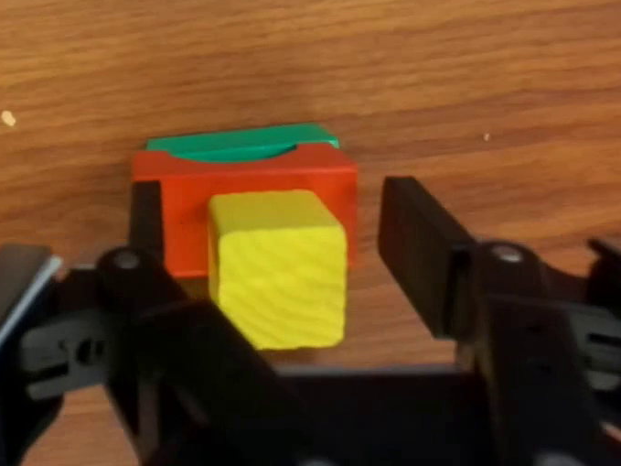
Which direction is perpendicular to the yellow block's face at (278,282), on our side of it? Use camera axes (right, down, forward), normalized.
x=0.22, y=0.37, z=-0.90

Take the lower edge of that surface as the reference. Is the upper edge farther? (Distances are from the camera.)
No.

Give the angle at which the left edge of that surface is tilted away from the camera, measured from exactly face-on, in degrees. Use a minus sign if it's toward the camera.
-11

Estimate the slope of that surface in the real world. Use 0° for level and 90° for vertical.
2°.

